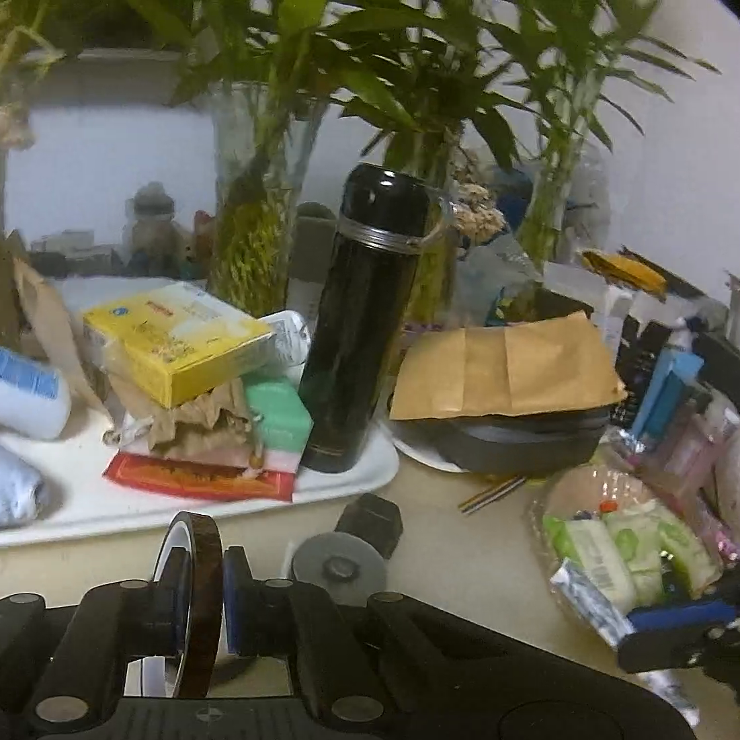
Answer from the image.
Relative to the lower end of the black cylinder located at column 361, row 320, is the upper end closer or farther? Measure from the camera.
closer
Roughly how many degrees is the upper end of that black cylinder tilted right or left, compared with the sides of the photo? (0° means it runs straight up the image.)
right by 12°
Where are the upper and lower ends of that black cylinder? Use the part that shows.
column 390, row 169 and column 323, row 472
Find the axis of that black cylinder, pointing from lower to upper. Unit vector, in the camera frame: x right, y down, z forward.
x=0.24, y=-0.87, z=-0.43
